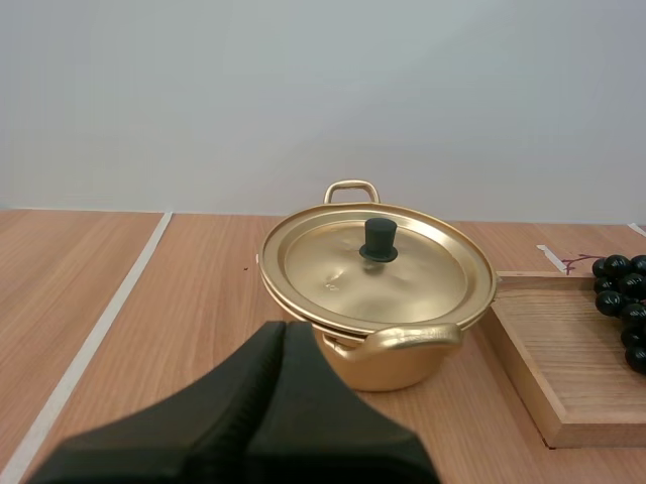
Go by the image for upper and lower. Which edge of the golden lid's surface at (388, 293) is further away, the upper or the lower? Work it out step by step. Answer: Normal (right, down, forward): (0.05, -0.86, -0.50)
Result: Upper.
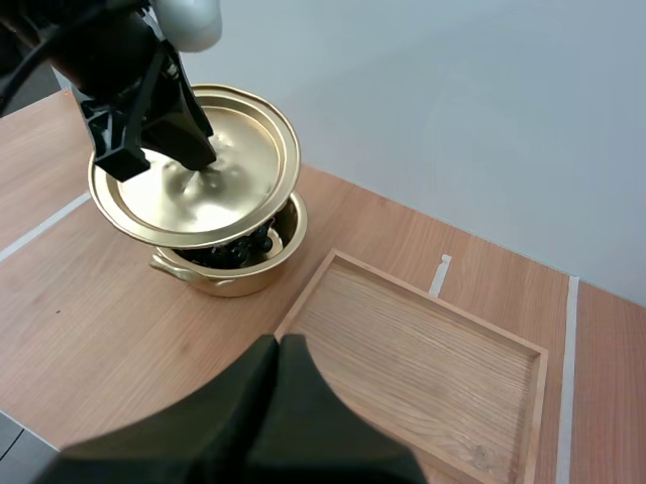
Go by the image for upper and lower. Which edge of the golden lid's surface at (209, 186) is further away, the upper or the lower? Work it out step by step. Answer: Normal (right, down, forward): (0.13, -0.47, -0.87)
Result: Upper.
